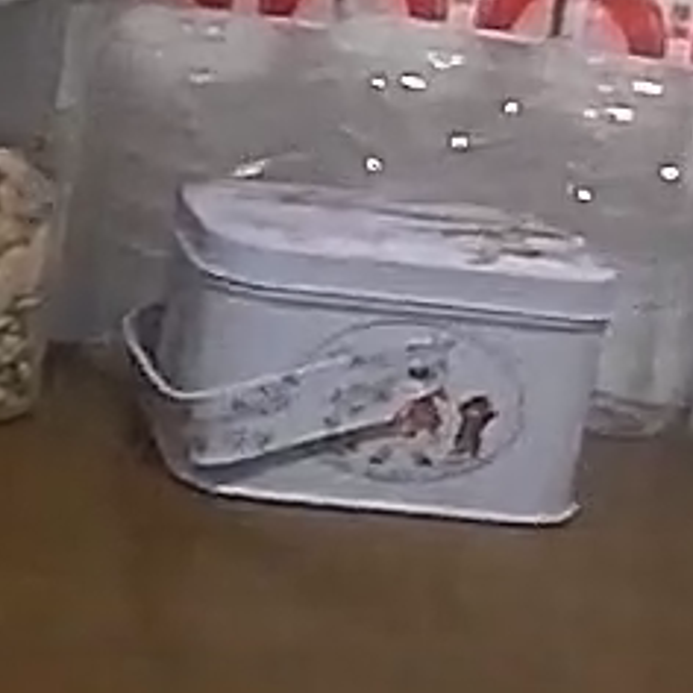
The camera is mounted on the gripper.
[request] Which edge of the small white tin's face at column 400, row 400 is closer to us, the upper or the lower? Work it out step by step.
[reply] Normal (right, down, forward): [0.25, 0.23, -0.94]
Result: The upper edge
